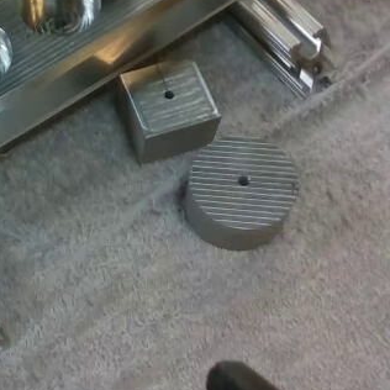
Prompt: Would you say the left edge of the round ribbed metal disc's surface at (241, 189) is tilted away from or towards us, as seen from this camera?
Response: towards

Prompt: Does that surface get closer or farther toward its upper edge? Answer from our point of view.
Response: farther

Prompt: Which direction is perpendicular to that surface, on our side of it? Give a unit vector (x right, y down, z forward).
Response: [0.09, -0.40, -0.91]

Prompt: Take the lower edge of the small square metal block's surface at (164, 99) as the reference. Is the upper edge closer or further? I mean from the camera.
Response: further

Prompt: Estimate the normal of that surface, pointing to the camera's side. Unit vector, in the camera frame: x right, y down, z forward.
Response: [0.09, -0.41, -0.91]

